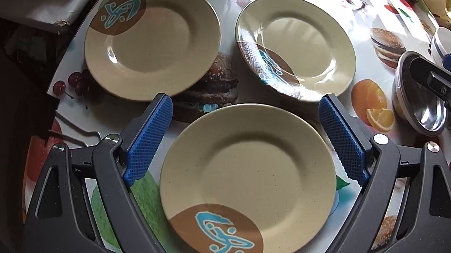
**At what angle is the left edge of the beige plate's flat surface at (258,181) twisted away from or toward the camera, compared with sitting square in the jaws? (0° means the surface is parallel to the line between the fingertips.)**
toward the camera by 10 degrees

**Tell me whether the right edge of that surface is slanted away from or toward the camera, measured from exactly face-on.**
away from the camera

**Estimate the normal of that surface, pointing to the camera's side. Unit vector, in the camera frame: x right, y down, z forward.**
[0.11, -0.20, -0.97]

